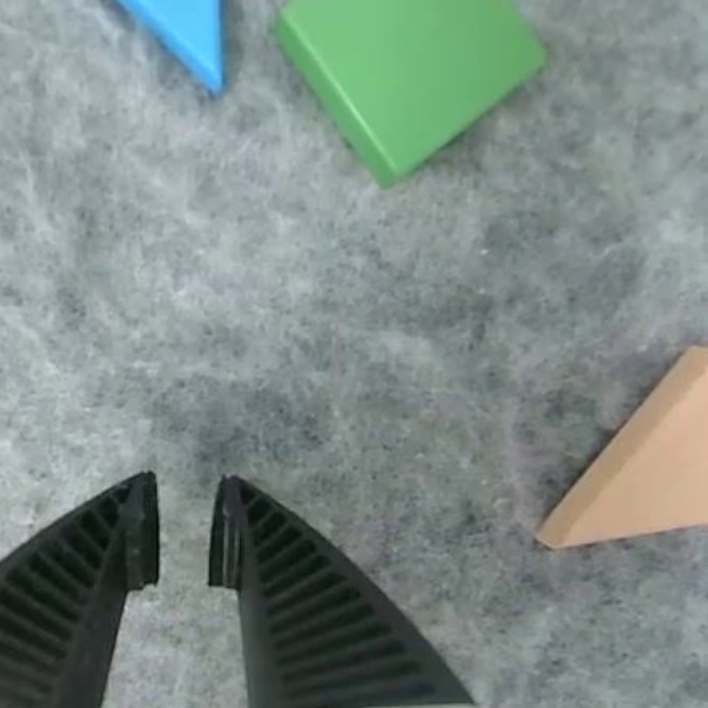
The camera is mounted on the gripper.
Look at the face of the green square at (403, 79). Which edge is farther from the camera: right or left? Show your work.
Normal (right, down, forward): [0.26, 0.08, -0.96]
Result: the right edge
